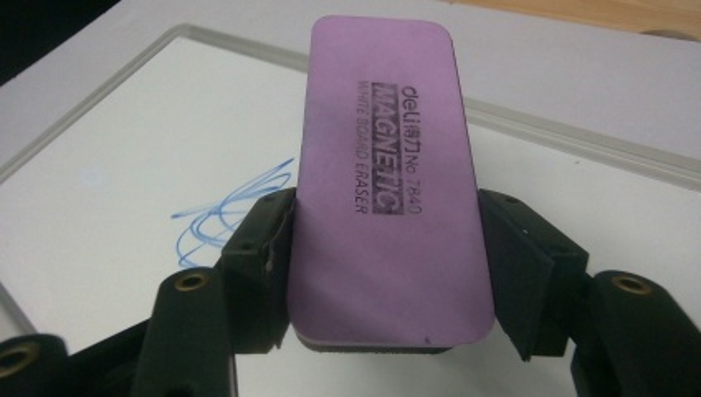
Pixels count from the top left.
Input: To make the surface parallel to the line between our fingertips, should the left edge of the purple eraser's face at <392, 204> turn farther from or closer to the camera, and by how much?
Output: 0°
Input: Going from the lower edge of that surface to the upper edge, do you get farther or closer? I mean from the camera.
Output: farther
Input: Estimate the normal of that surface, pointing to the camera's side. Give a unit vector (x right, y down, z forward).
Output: [0.02, -0.41, -0.91]
